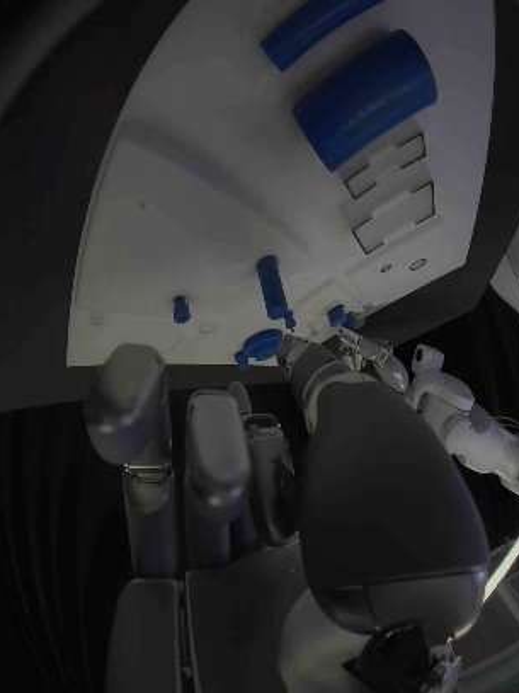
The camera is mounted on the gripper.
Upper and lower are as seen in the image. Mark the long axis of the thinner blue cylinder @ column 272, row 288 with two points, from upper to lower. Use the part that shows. column 264, row 257 and column 280, row 319
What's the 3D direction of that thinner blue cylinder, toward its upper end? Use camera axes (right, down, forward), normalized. (-0.29, -0.92, 0.27)
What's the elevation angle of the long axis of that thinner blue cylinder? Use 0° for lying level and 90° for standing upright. 88 degrees
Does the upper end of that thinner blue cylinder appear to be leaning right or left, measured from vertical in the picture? Left
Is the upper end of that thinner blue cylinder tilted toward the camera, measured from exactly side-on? No
